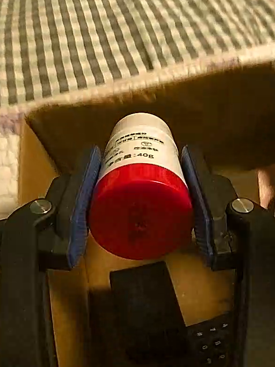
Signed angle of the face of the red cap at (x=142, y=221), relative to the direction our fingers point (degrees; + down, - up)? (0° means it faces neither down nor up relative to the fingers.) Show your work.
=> Normal (right, down, forward): [-0.01, 0.60, -0.80]
Fingers: [0.00, -0.59, 0.81]
Result: 1
